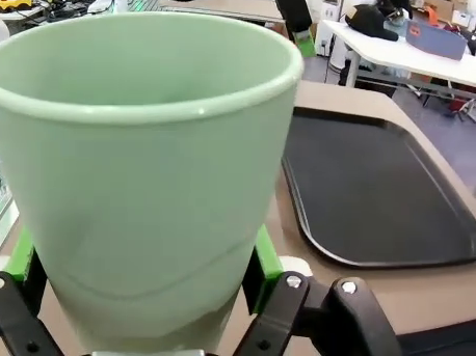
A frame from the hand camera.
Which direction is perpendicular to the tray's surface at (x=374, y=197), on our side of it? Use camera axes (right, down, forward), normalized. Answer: [0.18, -0.80, -0.57]
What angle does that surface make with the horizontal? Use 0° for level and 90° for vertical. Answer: 0°.
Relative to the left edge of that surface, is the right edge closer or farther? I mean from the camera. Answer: Farther.
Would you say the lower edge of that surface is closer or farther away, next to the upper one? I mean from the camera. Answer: Closer.
